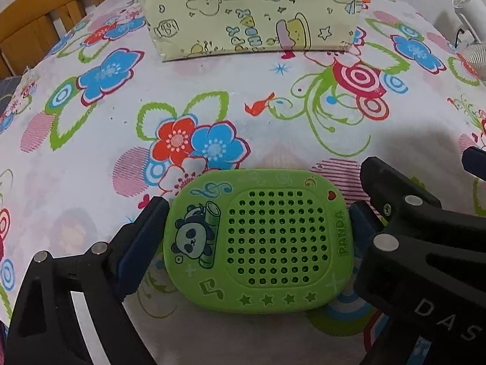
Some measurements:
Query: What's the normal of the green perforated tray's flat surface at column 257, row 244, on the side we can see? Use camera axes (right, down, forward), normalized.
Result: (-0.05, -0.44, -0.89)
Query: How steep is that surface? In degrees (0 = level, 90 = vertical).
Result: 1°
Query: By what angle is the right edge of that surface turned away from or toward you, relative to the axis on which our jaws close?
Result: 1° toward me
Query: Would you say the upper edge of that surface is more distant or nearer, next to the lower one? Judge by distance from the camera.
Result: more distant
